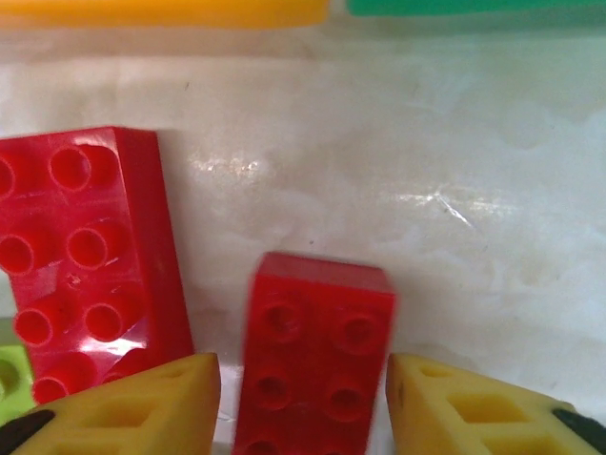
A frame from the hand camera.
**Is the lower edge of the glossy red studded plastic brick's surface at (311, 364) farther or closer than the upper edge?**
Farther

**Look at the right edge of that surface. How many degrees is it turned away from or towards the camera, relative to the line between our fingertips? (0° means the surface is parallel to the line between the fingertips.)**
Towards the camera by 4°

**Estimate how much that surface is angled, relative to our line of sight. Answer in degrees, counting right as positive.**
-2

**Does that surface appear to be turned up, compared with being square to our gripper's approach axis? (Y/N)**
Y

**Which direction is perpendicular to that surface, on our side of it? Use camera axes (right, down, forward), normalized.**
[-0.05, 0.15, -0.99]

